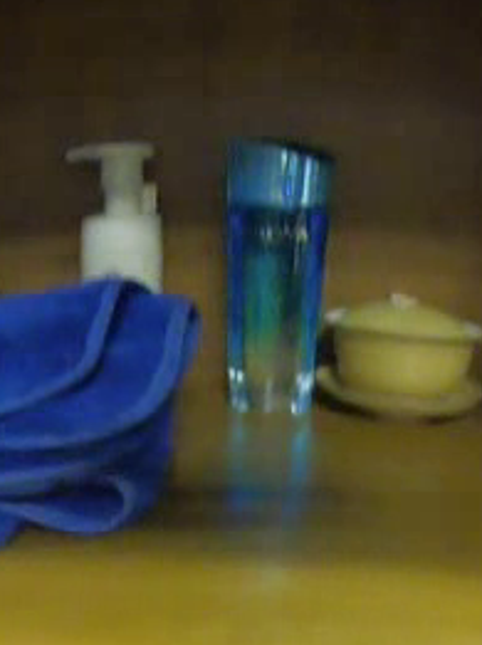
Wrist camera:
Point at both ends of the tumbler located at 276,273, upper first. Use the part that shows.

280,140 and 271,413

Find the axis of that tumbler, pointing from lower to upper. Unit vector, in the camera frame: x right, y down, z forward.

[0.00, -0.97, -0.22]

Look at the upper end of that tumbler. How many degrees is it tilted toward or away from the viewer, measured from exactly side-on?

9 degrees toward

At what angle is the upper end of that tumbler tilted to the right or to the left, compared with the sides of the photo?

2 degrees right

